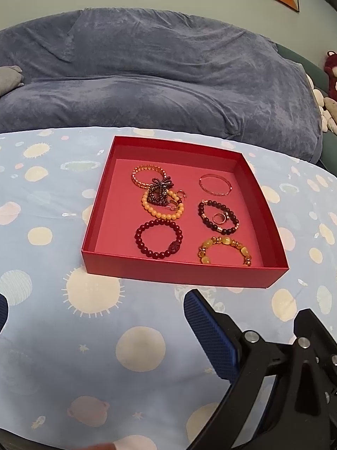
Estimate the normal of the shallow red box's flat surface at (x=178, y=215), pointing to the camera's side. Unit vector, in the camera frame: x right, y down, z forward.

(0.18, -0.63, -0.75)

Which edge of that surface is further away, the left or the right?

The right edge

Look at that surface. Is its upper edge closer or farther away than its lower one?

Farther away

